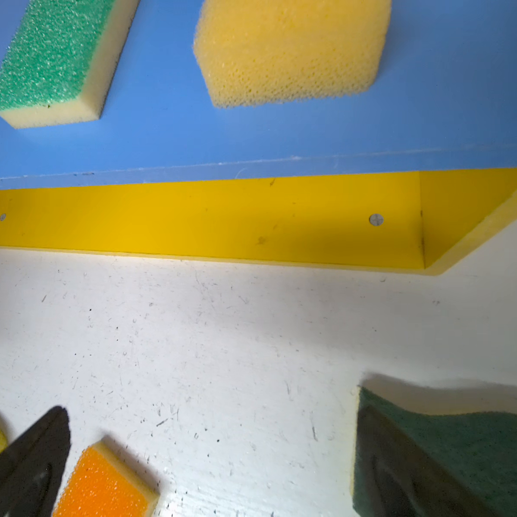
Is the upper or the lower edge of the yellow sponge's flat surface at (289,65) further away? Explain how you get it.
Normal (right, down, forward): (-0.15, 0.92, -0.37)
Result: The lower edge.
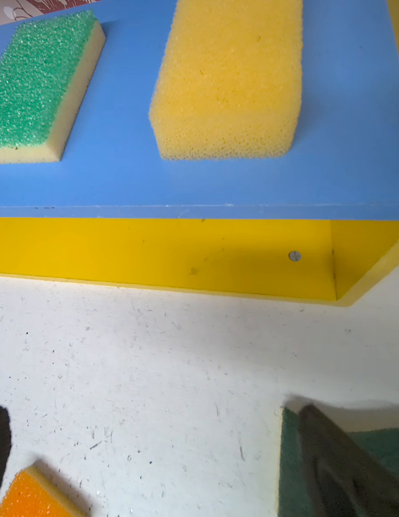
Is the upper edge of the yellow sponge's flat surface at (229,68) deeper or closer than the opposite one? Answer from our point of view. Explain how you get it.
Normal (right, down, forward): (-0.11, -0.38, -0.92)
Result: Deeper.
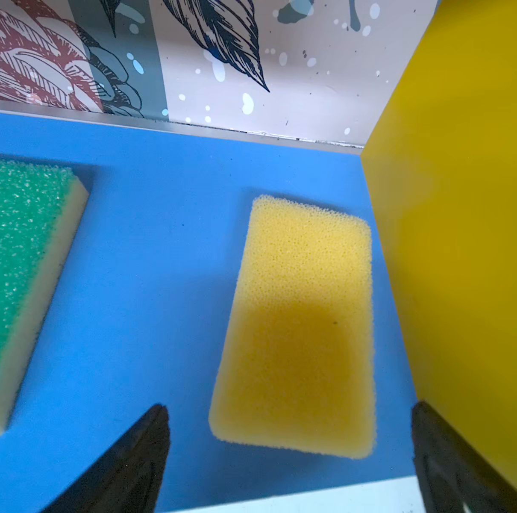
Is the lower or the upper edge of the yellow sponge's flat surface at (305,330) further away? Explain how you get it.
Normal (right, down, forward): (0.15, -0.40, -0.90)
Result: The upper edge.
